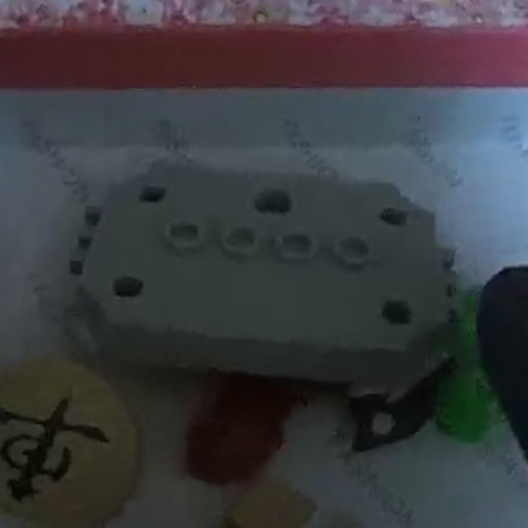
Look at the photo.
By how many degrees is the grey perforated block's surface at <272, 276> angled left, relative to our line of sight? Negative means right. -6
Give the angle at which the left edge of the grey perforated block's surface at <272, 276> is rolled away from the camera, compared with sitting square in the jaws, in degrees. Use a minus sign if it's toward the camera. -1
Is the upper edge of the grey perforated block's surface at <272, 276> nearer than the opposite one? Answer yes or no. no
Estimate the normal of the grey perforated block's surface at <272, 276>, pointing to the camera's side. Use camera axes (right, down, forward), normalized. x=0.08, y=-0.59, z=-0.80
